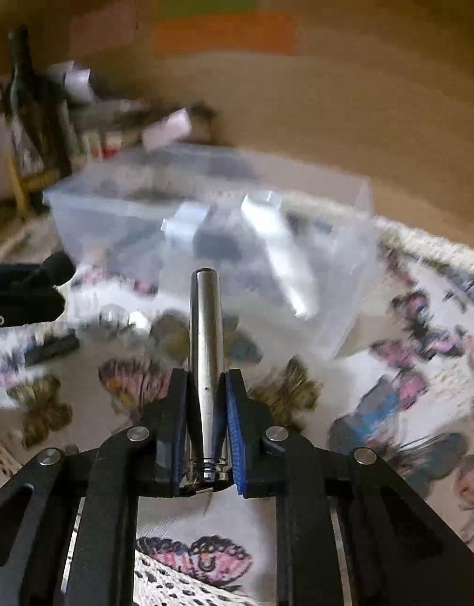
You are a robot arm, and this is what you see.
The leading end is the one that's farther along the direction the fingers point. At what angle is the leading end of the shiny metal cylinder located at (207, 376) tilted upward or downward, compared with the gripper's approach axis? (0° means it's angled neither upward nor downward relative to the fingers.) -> 36° upward
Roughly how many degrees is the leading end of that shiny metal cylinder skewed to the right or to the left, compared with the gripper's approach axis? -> 0°
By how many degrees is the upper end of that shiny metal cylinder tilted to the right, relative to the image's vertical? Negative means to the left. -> -1
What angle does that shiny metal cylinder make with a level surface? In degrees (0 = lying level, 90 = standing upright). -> 4°
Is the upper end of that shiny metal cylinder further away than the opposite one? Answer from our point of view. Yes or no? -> Yes
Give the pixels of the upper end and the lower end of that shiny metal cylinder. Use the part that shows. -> (206, 268) and (208, 483)
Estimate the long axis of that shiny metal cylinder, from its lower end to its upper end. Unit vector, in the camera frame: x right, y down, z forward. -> x=-0.08, y=-0.76, z=0.65
